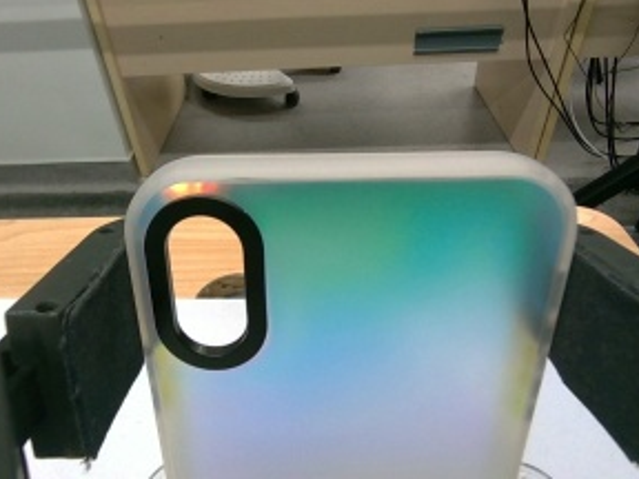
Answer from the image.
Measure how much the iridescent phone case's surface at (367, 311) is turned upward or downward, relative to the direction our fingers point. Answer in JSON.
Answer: {"direction": "down", "degrees": 6}
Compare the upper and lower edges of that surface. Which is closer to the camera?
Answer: Upper
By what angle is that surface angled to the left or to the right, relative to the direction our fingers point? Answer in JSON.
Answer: {"direction": "right", "degrees": 1}
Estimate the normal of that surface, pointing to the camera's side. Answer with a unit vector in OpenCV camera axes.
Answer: [0.06, 0.45, -0.89]
